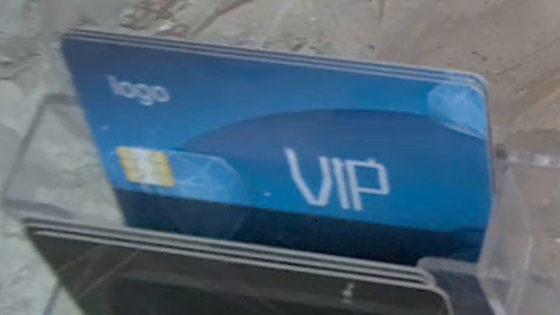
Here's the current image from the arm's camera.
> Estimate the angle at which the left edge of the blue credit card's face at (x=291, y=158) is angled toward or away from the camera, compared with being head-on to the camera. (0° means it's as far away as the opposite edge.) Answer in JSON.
{"direction": "away", "degrees": 32}
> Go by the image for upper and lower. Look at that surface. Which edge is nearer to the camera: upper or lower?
Upper
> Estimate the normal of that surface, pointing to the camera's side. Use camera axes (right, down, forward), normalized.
x=-0.49, y=0.41, z=-0.77
